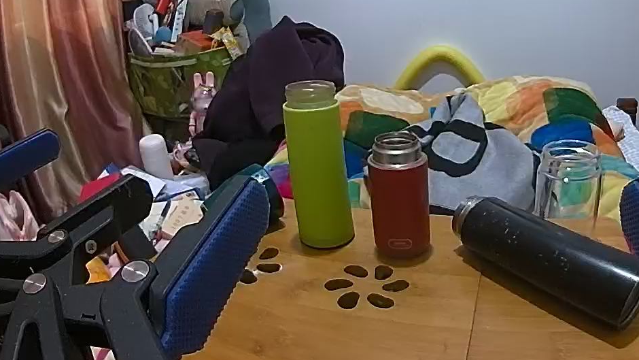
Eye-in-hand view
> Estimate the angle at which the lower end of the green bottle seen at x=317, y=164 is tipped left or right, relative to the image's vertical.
right by 6 degrees
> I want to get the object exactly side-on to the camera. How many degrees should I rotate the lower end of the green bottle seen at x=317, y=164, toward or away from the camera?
turn it toward the camera by 21 degrees
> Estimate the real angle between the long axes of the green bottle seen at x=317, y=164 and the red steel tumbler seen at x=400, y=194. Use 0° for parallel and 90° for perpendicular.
4 degrees
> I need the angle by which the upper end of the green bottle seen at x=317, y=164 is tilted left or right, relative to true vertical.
right by 1 degree
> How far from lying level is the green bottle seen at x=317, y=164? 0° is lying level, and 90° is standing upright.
87 degrees
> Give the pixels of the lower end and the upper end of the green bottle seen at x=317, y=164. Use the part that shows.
x=328, y=248 and x=309, y=80
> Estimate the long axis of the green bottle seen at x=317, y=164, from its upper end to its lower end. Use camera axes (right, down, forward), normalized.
(0.09, 0.92, 0.38)
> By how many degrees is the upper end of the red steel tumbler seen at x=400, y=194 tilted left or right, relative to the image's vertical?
left by 2 degrees
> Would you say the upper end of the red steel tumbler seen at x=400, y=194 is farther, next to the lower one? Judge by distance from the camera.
no
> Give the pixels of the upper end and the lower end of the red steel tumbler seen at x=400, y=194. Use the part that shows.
x=398, y=131 and x=402, y=257
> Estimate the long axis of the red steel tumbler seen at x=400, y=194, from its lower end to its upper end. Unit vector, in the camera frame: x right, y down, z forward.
(-0.06, -0.95, -0.31)
